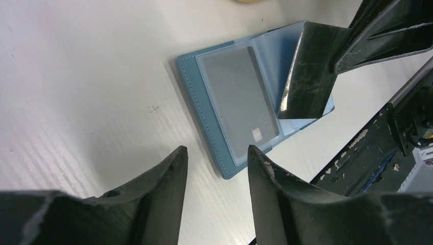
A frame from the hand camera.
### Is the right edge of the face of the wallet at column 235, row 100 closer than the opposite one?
no

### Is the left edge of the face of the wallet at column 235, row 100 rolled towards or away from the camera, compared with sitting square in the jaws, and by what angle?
towards the camera by 29 degrees

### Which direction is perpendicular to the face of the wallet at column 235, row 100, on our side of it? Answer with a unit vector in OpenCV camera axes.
(0.47, -0.04, -0.88)

